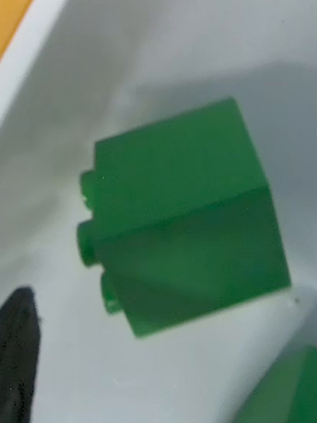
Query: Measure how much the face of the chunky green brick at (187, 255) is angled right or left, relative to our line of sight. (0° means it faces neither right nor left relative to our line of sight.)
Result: Right by 5 deg
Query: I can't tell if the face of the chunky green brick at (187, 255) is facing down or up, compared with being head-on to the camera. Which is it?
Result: Down
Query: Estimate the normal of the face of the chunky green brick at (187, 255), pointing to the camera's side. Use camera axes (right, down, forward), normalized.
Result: x=0.02, y=0.45, z=-0.89
